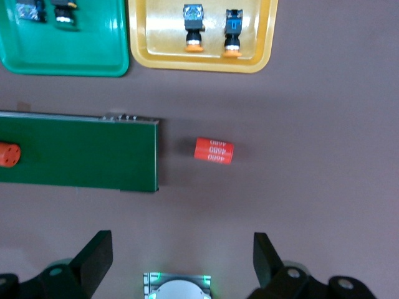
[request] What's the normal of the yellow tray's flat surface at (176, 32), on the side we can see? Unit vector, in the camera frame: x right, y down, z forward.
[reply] (-0.02, 0.35, -0.93)
